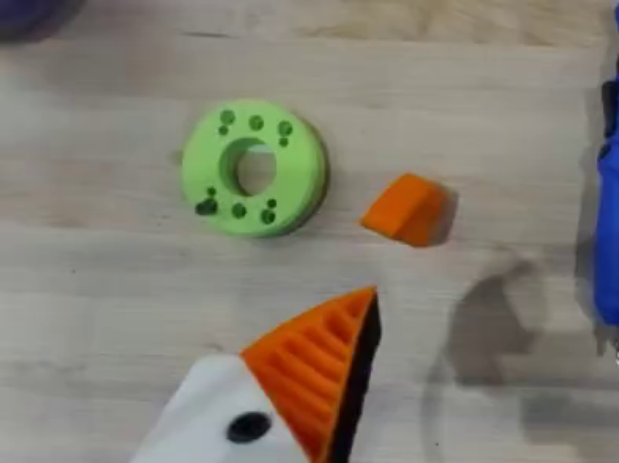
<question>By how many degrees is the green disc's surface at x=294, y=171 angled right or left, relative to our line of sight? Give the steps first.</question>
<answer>Normal (right, down, forward): [-0.36, -0.08, -0.93]
Result: left by 22°</answer>
